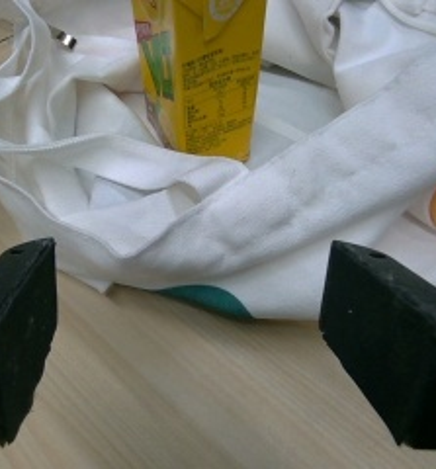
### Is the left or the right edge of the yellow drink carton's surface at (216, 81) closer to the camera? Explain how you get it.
Normal (right, down, forward): (0.46, 0.73, -0.51)
Result: The left edge

